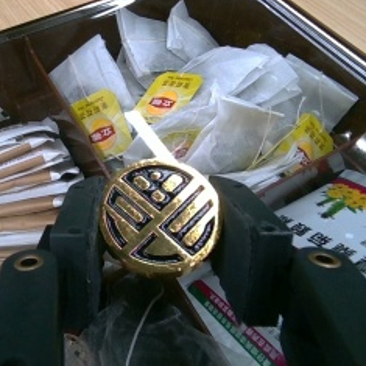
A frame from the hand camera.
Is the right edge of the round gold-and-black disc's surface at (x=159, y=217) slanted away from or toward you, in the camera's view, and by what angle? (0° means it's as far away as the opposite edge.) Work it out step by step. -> Normal (right, down, forward): (0.06, -0.50, -0.86)
Result: 0°
